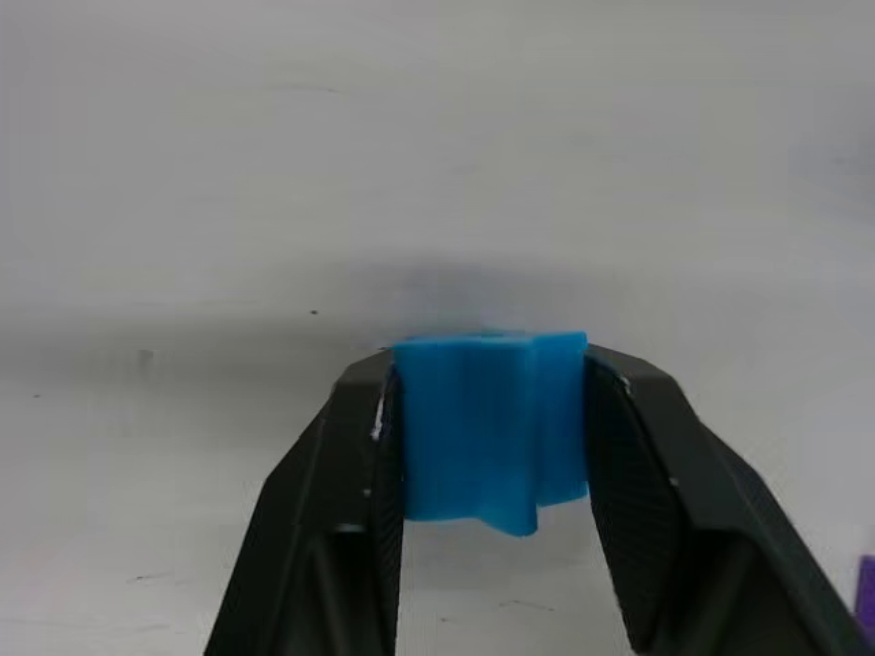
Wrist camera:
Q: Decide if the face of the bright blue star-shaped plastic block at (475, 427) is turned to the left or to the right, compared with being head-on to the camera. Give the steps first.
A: Normal (right, down, forward): (-0.21, 0.05, -0.98)
Result: to the left
